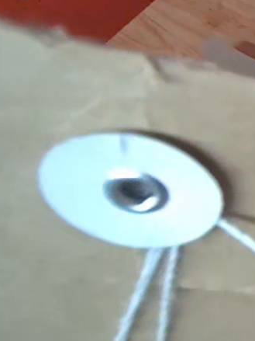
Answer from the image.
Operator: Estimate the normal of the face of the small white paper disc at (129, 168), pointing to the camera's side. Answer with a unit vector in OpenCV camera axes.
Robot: x=-0.31, y=0.71, z=-0.64
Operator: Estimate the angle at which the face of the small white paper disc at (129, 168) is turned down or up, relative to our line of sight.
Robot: Down by 48 deg.
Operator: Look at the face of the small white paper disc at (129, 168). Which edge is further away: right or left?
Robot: The left edge.
